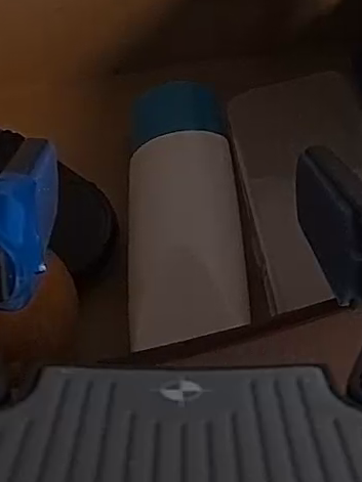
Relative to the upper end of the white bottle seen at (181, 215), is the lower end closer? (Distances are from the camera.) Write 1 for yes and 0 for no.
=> 1
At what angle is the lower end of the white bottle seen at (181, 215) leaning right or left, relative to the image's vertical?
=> right by 4 degrees
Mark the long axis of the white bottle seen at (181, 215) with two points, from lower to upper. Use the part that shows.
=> (191, 348) and (171, 81)
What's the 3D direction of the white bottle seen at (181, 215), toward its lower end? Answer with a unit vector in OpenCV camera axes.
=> x=0.06, y=0.82, z=-0.57
